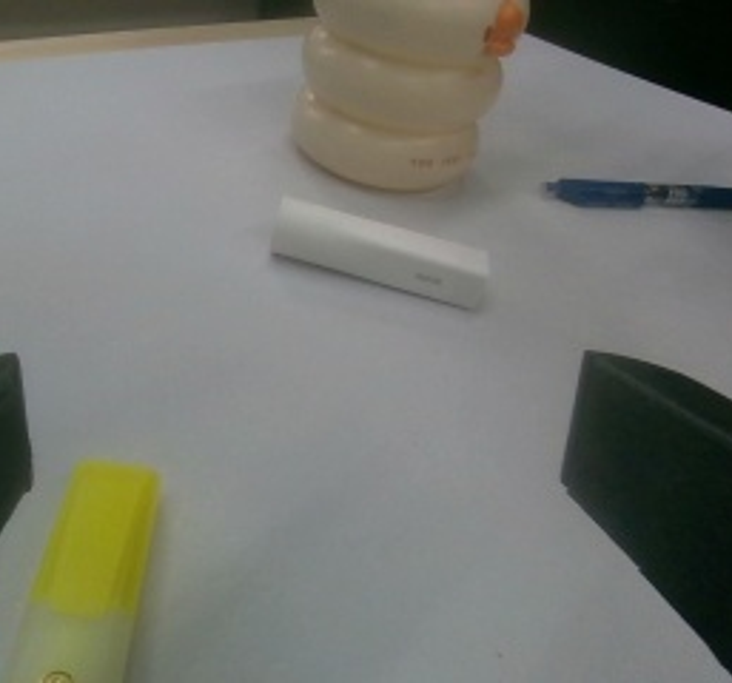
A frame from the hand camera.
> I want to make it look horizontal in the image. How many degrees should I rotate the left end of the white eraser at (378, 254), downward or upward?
Turn it down by 16°
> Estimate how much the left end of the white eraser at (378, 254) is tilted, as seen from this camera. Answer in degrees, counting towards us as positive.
4
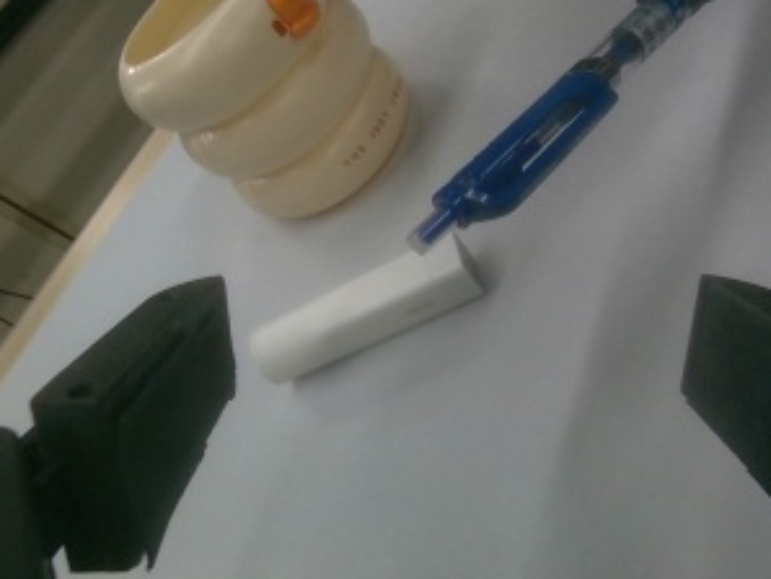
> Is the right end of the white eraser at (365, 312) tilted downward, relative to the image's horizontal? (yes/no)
No
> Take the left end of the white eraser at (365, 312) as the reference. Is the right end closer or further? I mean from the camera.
Closer
